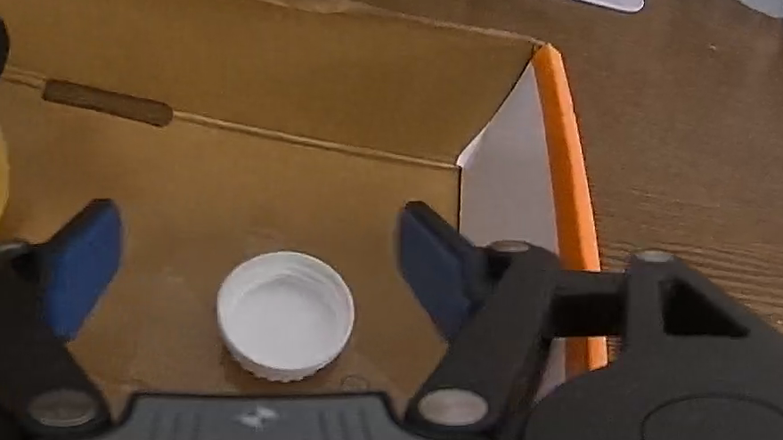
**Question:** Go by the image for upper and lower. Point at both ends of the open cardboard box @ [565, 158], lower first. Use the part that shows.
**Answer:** [580, 272] and [545, 44]

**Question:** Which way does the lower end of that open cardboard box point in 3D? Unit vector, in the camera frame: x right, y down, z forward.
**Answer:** x=-0.07, y=0.80, z=-0.60

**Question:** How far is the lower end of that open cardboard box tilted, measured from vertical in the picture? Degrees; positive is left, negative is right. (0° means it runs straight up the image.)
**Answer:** -9

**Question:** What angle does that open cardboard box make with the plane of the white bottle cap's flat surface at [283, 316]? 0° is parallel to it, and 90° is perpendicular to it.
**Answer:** 6 degrees

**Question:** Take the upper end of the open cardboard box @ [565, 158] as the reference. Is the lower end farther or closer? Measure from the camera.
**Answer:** closer

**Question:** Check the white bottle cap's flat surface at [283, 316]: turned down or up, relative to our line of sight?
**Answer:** up

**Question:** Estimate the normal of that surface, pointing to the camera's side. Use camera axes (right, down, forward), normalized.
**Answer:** x=0.21, y=-0.49, z=-0.85

